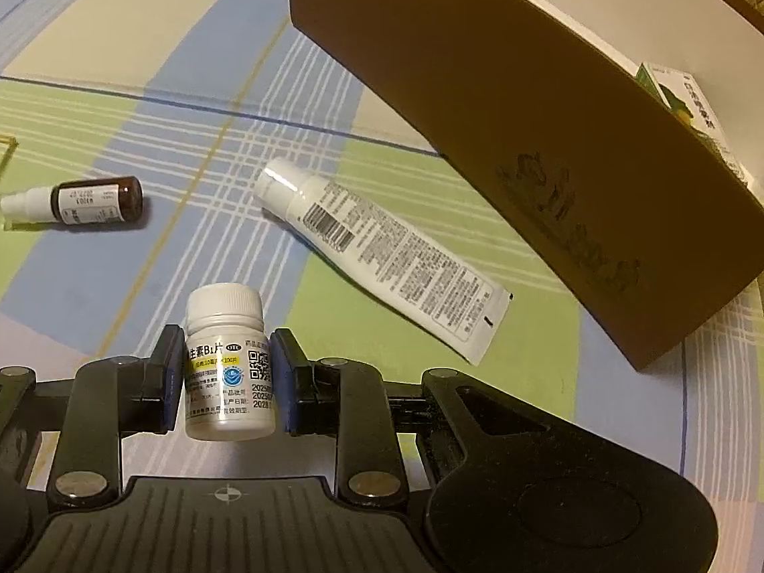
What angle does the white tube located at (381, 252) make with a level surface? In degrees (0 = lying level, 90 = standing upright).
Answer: 10°
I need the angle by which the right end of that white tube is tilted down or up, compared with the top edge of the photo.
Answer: down by 34°
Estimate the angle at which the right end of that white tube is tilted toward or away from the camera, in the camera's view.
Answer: away by 1°
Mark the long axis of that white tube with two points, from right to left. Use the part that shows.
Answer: (499, 332) and (260, 173)
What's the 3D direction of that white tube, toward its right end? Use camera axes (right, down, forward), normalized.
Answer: x=0.83, y=0.56, z=0.05
